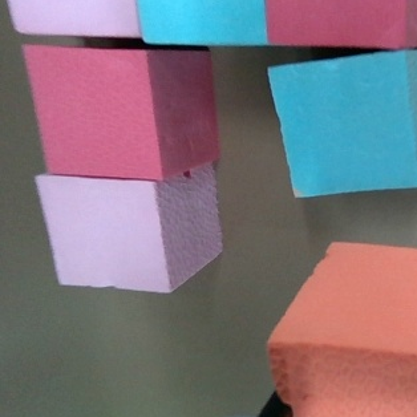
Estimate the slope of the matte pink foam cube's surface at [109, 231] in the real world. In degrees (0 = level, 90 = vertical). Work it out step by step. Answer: Normal (right, down, forward): [-0.45, 0.29, -0.85]
Up: [-0.49, 0.29, -0.82]
Result: 3°
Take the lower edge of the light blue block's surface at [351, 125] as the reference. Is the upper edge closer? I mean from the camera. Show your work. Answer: Normal (right, down, forward): [-0.50, 0.30, -0.81]
Result: yes
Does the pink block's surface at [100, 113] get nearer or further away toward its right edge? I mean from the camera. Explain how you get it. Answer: Normal (right, down, forward): [-0.47, 0.30, -0.83]
Result: nearer
